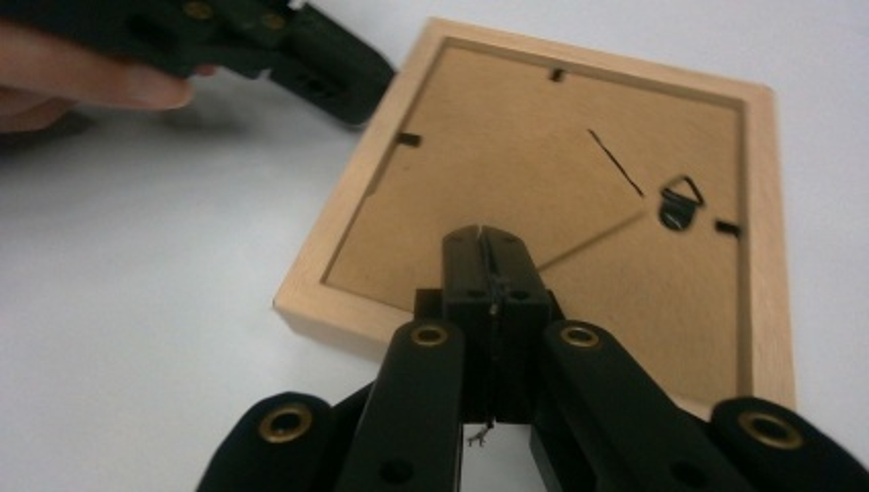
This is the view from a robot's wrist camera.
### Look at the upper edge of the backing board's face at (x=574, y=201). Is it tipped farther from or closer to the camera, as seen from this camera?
farther from the camera

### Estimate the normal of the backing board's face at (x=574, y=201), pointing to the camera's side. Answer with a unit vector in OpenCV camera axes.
[0.02, -0.49, -0.87]

